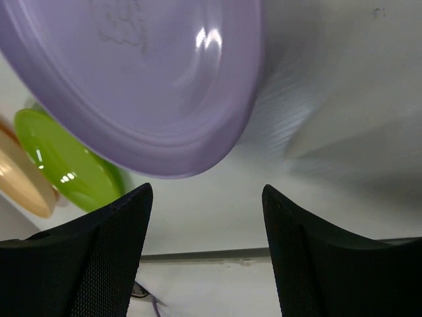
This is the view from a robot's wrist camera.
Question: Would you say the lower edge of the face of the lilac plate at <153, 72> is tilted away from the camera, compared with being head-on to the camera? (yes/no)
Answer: yes

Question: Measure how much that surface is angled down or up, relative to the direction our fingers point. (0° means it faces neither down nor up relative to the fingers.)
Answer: up by 11°

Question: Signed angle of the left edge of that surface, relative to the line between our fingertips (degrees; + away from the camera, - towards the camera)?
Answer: 28

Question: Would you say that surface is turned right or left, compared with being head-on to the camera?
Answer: left

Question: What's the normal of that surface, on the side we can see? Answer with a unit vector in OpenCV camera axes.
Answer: [-0.49, 0.56, -0.67]

